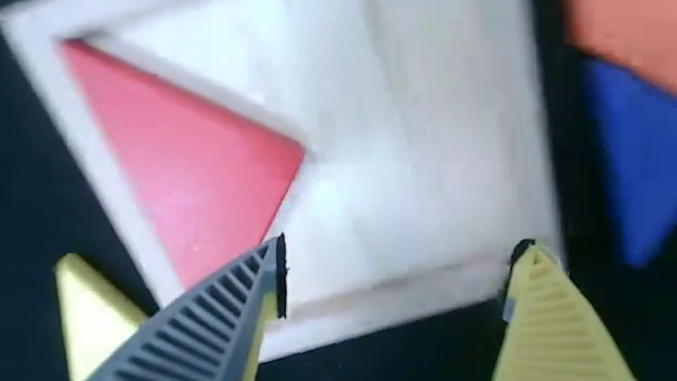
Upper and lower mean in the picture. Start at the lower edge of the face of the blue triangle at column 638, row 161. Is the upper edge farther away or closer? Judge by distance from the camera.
closer
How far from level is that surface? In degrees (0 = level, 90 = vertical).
3 degrees
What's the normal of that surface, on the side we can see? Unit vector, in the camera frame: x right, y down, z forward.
[0.01, 0.41, -0.91]
